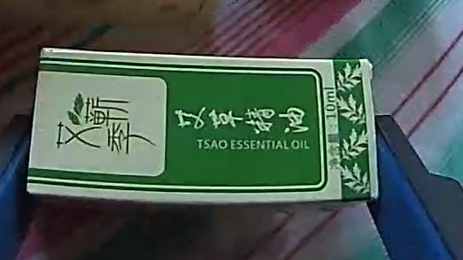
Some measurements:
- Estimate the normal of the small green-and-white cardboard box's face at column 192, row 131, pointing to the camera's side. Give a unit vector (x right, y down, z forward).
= x=0.15, y=-0.23, z=-0.96
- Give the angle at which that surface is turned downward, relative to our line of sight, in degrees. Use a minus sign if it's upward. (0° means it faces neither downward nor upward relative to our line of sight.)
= -13
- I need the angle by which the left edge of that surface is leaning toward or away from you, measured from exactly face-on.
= Toward me by 5°
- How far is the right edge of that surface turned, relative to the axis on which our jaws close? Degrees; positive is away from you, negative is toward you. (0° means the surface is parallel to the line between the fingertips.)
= 5
